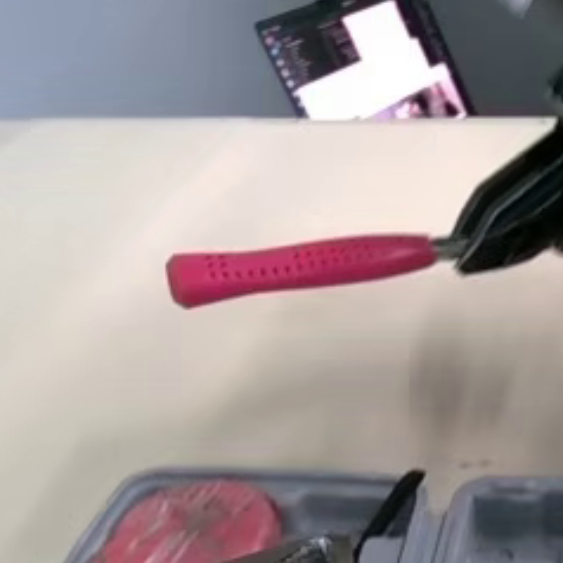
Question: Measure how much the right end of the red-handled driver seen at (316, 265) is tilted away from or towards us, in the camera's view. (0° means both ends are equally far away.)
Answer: 4 deg towards us

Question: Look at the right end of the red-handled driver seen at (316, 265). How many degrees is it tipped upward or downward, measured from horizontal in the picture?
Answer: 7 deg upward

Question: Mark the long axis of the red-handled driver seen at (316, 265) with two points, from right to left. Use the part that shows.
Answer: (455, 248) and (169, 283)

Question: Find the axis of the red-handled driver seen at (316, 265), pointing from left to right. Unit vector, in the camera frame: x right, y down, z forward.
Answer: x=0.98, y=-0.15, z=-0.11

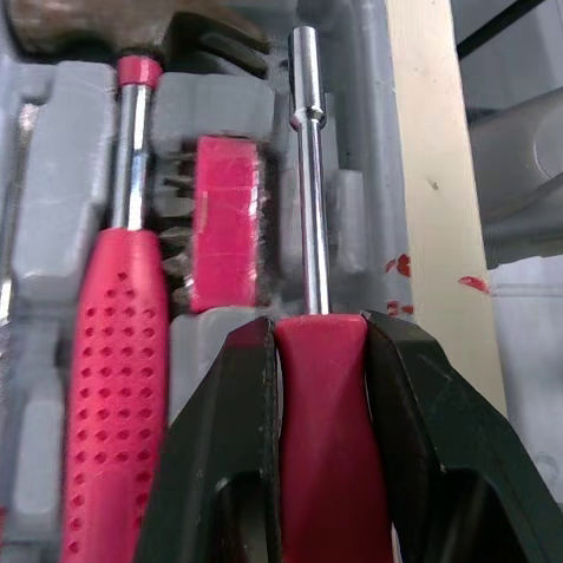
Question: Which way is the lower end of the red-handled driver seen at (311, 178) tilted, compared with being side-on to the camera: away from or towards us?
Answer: Towards us

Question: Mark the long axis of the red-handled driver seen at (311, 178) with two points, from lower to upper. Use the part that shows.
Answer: (318, 314) and (303, 26)

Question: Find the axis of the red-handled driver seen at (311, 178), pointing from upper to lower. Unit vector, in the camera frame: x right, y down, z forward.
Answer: x=0.03, y=0.98, z=-0.21

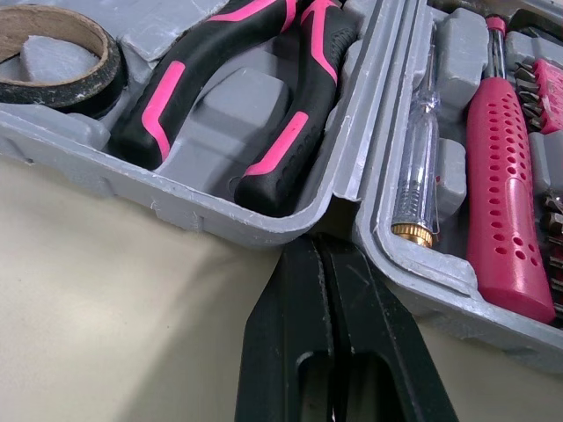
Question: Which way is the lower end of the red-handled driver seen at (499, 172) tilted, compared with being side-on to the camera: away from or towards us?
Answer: Towards us

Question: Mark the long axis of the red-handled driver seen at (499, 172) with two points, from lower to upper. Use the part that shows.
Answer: (508, 319) and (489, 18)

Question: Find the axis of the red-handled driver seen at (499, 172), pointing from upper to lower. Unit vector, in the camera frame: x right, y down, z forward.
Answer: x=-0.31, y=0.77, z=-0.56

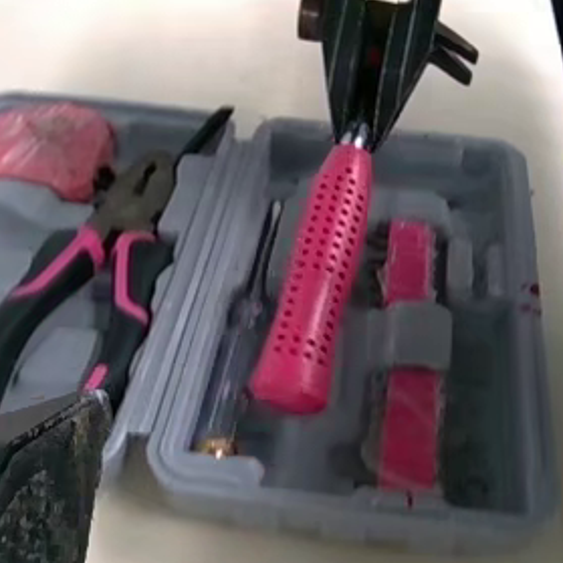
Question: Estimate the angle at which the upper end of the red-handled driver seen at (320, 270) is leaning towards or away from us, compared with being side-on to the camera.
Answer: 42 deg away from us

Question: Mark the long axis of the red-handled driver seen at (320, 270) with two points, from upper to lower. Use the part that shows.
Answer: (359, 125) and (283, 410)

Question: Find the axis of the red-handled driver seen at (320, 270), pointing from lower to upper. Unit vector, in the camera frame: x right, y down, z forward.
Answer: x=0.23, y=-0.74, z=0.63

